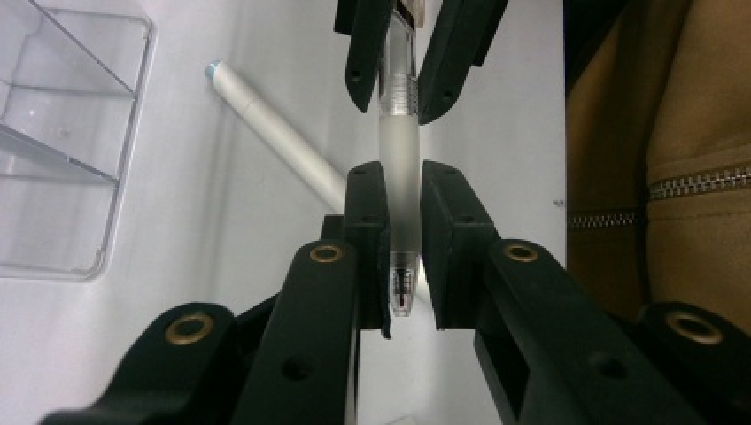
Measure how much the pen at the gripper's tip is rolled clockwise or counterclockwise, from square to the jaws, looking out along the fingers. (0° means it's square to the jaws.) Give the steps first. Ends: upper (395,9); lower (405,316)
Axis, lower to upper (right, down, forward): x=-0.02, y=-0.99, z=0.14
Fingers: x=0.00, y=-0.30, z=0.95
Result: CCW by 1 deg.
